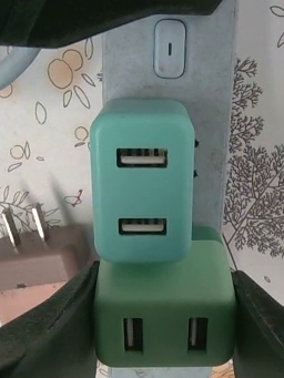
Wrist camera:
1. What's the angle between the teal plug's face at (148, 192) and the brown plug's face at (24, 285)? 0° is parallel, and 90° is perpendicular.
11 degrees
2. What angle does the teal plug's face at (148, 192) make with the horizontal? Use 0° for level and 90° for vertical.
4 degrees
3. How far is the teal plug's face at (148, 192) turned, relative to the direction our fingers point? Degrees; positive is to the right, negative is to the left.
4
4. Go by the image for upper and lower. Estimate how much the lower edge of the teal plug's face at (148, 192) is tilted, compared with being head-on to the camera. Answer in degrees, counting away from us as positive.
18
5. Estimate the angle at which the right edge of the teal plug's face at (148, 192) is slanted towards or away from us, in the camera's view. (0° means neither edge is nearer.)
1 degree away from us
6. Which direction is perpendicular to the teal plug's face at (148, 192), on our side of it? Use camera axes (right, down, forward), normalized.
[0.00, 0.30, -0.96]
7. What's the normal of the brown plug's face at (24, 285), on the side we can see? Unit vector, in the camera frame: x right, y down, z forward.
[-0.19, 0.24, -0.95]
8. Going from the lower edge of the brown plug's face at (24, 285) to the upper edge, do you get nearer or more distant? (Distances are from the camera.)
nearer
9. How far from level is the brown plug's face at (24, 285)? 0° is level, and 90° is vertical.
8 degrees
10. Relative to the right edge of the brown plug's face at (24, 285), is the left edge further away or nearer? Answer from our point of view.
further away
